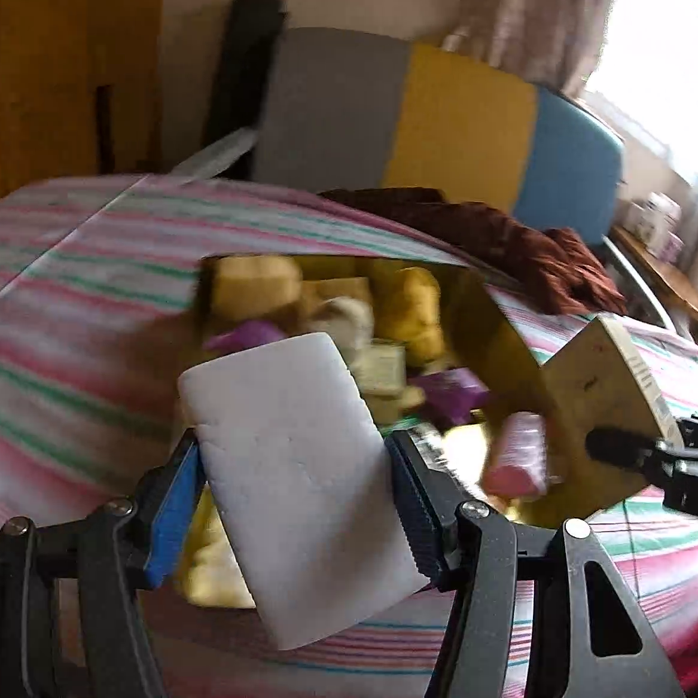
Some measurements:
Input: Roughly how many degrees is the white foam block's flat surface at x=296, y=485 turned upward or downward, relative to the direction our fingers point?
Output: up by 44 degrees
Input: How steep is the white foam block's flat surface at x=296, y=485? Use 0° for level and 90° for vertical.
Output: 17 degrees
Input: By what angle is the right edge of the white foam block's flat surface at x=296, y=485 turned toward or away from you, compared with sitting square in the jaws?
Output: away by 4 degrees
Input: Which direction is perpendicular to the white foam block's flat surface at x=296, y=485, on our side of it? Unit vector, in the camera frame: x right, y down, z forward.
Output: [0.21, -0.46, -0.86]
